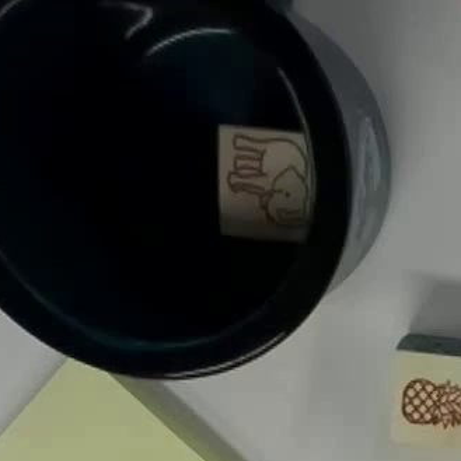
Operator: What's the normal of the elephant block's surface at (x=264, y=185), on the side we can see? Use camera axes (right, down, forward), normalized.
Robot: (-0.36, 0.15, -0.92)
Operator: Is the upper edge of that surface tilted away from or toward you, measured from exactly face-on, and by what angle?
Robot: Toward me by 7°
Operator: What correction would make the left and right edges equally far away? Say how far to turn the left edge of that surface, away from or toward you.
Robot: Turn it toward me by 20°
